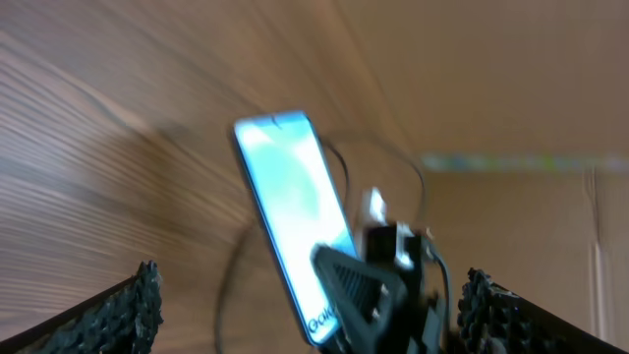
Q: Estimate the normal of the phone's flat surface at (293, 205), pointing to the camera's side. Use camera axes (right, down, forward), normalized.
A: x=0.67, y=-0.26, z=-0.69
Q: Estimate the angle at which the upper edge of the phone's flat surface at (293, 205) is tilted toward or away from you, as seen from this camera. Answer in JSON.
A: {"direction": "away", "degrees": 15}
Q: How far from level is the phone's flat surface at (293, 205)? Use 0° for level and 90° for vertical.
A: 20°
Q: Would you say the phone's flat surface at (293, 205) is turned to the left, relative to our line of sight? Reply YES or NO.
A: NO
